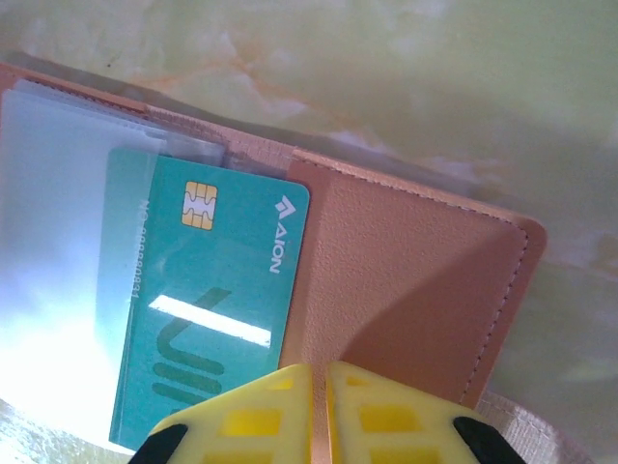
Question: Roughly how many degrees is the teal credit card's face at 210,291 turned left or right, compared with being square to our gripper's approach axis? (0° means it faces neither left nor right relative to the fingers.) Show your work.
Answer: Normal (right, down, forward): x=-0.23, y=0.14, z=-0.96
Fingers: x=0.01, y=-0.42, z=0.91
Result: 13 degrees left.

